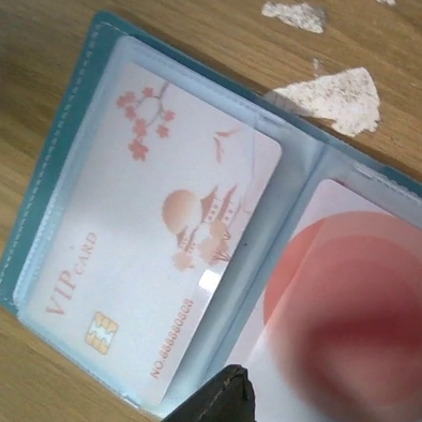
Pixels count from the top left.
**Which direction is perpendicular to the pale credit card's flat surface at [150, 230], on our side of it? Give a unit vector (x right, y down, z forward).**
(-0.52, -0.02, -0.86)

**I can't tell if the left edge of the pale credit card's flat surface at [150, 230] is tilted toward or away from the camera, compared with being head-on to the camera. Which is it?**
away

